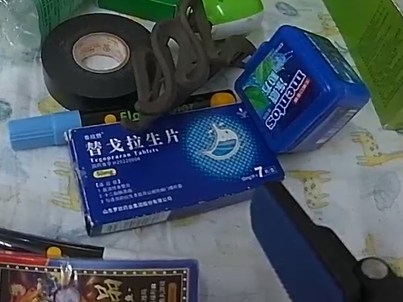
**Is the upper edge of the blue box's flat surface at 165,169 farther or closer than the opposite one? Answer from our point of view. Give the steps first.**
Normal (right, down, forward): (0.26, -0.53, -0.80)
Result: farther

